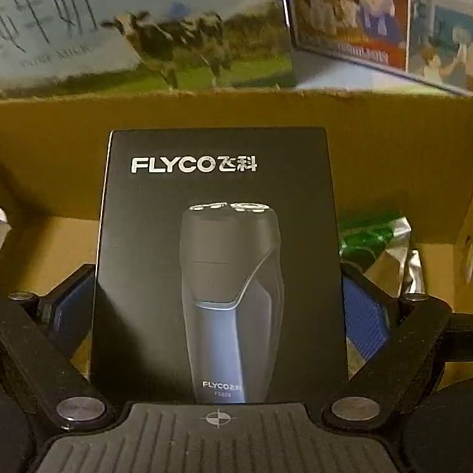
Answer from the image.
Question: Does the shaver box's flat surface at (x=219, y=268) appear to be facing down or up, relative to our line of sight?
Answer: Up

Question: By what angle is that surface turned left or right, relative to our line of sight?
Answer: Left by 3°

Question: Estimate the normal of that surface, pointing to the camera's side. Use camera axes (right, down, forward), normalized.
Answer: (-0.01, -0.35, -0.94)

